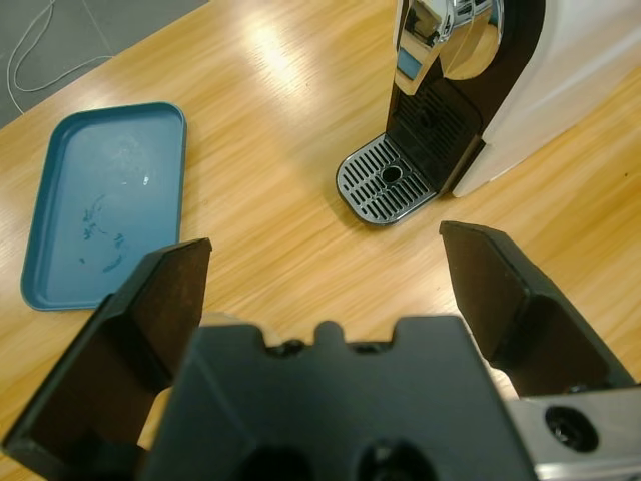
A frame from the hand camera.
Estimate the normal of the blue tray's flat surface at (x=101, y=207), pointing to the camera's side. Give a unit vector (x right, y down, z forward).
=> x=-0.10, y=-0.29, z=-0.95
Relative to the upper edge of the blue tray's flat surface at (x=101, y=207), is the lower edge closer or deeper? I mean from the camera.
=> closer
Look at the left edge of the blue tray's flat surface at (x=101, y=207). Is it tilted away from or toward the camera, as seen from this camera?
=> away
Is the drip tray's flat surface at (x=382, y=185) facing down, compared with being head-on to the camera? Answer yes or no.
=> no
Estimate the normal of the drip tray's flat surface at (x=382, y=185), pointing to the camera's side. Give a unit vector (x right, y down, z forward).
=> x=-0.09, y=-0.29, z=-0.95
